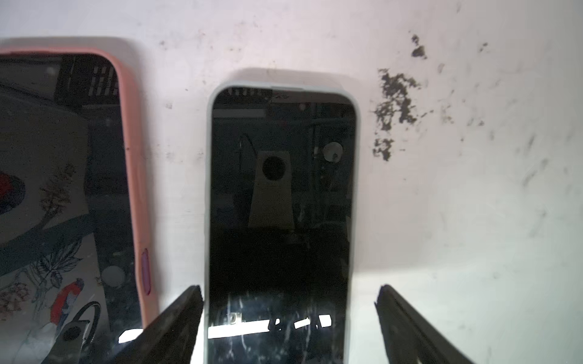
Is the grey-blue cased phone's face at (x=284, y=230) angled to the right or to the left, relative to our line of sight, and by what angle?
Right by 4 deg
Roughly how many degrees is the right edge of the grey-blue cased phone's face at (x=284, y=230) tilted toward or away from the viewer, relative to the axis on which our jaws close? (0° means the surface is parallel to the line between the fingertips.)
Away by 5 deg
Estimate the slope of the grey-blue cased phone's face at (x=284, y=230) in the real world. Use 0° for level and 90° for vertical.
1 deg
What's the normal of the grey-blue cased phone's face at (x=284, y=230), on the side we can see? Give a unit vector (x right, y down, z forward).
[0.10, 0.07, -0.99]
